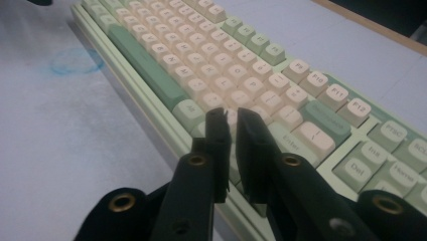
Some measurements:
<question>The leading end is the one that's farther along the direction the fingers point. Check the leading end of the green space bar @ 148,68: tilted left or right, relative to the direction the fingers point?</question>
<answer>left</answer>
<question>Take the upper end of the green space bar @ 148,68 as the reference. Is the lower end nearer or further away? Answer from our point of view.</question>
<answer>nearer</answer>
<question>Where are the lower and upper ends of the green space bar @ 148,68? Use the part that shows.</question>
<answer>180,104 and 110,27</answer>
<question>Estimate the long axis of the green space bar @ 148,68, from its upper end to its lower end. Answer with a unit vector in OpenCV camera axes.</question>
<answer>(0.62, 0.65, -0.43)</answer>
